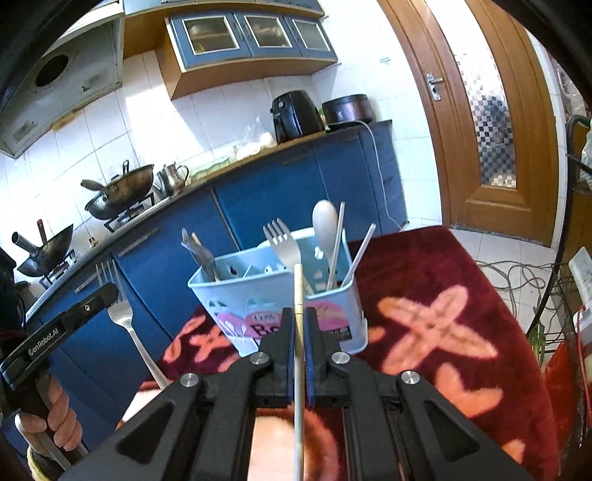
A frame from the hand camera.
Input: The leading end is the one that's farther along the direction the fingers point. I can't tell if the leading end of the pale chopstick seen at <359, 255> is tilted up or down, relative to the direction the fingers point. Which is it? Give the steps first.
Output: Ends: lower <344, 286>; upper <374, 223>
Axis, upper to lower (right, down, forward): x=-0.17, y=0.75, z=0.64
Fingers: x=0.00, y=-0.19, z=0.98
Result: down
